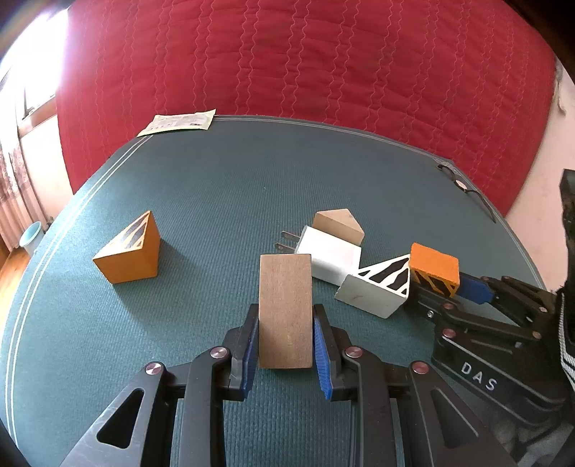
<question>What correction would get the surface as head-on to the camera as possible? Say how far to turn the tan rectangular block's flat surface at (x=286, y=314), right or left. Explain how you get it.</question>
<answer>Normal (right, down, forward): (0.00, -0.35, -0.94)
Result: turn it 1 degree right</answer>
